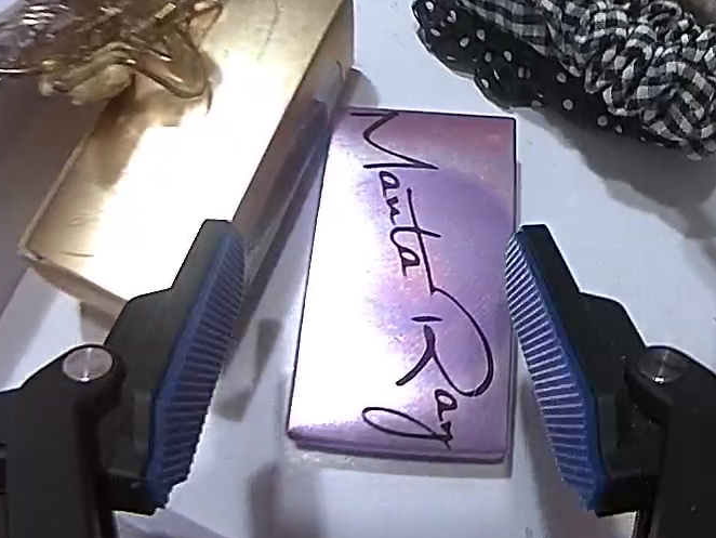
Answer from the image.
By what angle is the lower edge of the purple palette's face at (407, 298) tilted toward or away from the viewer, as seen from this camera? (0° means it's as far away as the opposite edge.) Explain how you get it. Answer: Normal (right, down, forward): (0.01, -0.30, -0.95)
Result: toward the viewer by 15°
